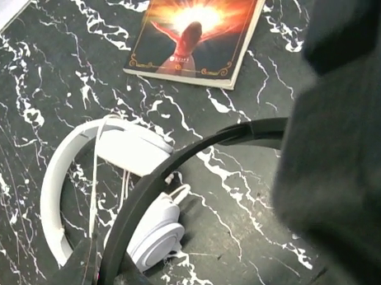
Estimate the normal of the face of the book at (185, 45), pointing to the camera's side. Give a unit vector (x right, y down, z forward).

[-0.25, -0.38, -0.89]

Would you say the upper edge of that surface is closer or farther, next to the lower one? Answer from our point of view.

Farther.

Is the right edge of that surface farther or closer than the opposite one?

Closer.

